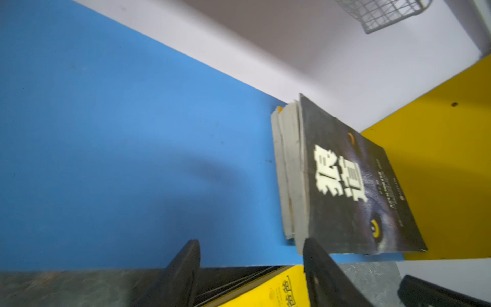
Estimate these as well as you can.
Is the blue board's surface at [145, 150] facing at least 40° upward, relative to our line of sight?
No.
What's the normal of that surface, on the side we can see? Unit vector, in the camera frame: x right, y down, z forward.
[0.46, -0.47, -0.75]
